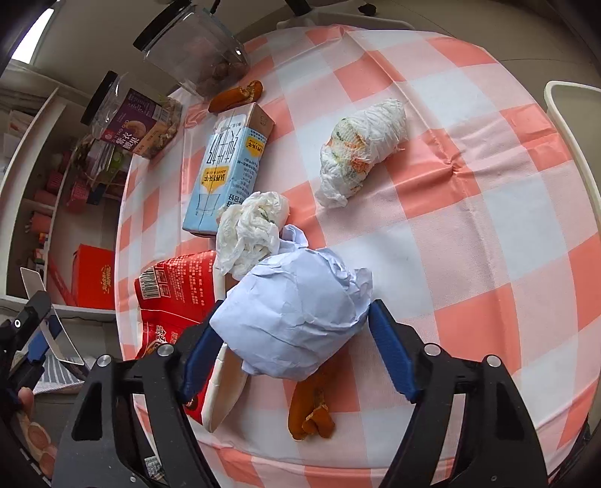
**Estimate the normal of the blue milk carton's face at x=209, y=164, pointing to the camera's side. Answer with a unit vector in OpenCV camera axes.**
[-0.38, -0.16, -0.91]

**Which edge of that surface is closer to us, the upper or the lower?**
lower

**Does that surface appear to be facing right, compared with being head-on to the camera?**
nope

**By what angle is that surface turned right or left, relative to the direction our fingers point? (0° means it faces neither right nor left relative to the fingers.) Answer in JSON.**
{"direction": "left", "degrees": 24}

